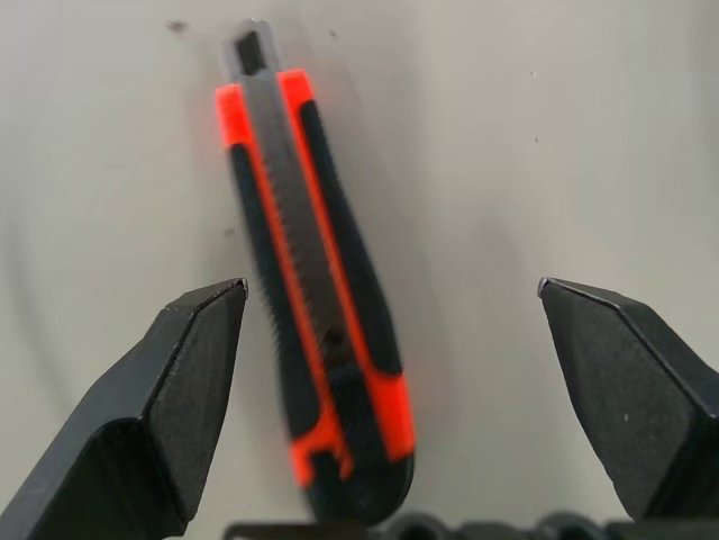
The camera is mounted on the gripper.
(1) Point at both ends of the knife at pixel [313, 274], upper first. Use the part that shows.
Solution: [250, 21] and [377, 523]
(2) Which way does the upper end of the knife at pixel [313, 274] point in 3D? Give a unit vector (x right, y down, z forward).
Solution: x=-0.25, y=-0.97, z=0.04
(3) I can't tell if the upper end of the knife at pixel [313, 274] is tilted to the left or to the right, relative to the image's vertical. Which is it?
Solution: to the left
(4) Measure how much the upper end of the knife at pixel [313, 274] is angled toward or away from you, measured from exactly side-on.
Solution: 4 degrees away from me
